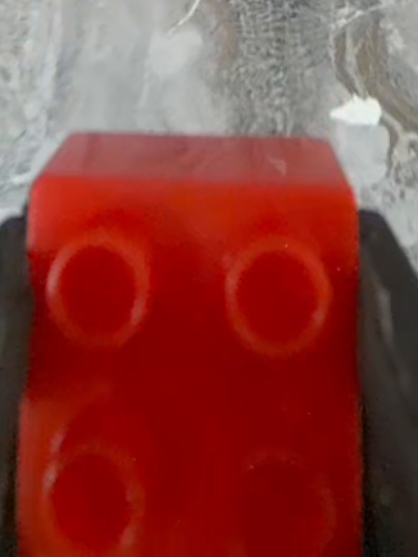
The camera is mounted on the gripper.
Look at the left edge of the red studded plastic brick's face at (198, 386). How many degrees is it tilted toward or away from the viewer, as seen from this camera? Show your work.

Normal (right, down, forward): (0.02, 0.16, -0.99)
Result: 0°

